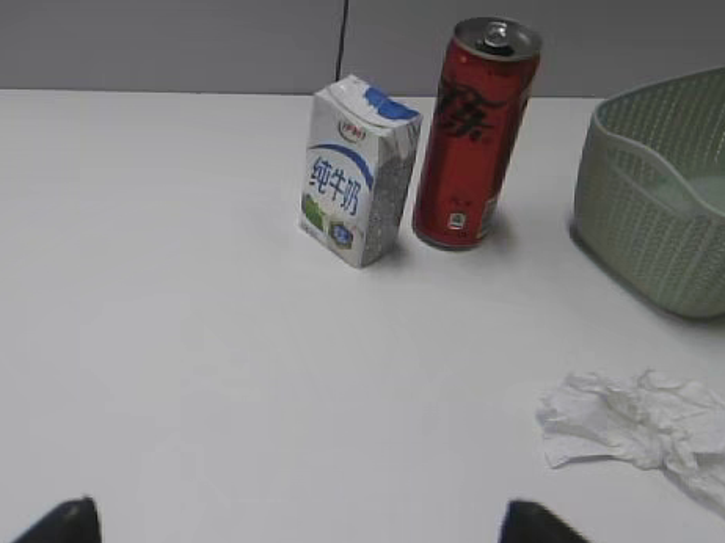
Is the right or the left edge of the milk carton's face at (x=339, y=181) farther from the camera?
Left.
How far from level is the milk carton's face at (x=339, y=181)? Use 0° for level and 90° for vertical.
90 degrees.
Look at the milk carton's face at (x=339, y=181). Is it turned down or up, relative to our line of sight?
Down.
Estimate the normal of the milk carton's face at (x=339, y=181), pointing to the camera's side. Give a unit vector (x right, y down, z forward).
x=-0.70, y=0.39, z=-0.60
